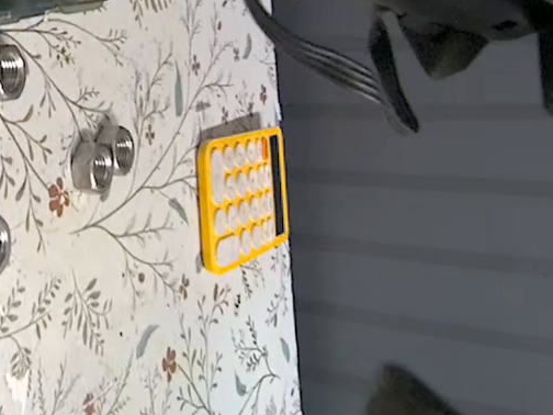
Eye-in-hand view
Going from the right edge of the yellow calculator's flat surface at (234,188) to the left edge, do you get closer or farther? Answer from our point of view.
Closer
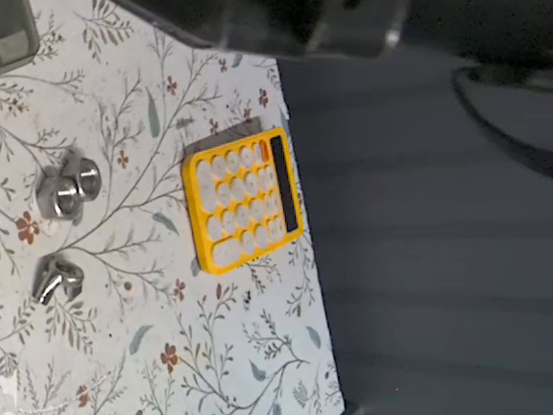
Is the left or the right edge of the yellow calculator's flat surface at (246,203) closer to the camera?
Left
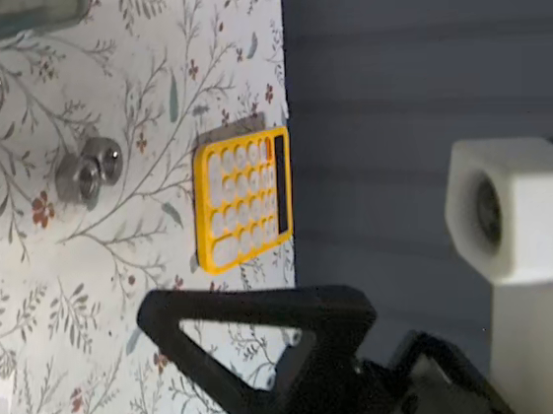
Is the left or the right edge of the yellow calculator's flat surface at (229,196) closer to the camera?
Left
